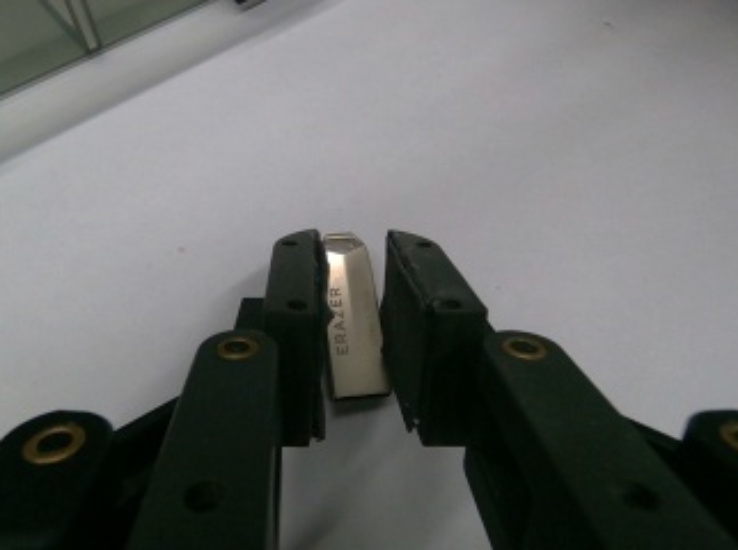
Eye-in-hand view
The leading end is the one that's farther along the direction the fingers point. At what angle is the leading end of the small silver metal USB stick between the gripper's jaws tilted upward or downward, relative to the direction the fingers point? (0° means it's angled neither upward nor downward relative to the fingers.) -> 47° up.
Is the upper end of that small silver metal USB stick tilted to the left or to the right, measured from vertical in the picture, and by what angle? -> 4° left.
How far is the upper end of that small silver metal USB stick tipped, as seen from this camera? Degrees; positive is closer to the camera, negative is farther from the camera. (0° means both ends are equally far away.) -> -21
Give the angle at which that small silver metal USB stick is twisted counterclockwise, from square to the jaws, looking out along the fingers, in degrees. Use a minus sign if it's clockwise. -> 3
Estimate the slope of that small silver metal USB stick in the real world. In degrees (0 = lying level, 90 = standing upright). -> 2°.
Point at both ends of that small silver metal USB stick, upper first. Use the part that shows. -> (347, 232) and (360, 397)
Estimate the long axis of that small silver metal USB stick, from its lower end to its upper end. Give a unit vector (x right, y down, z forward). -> [-0.09, -0.90, 0.42]
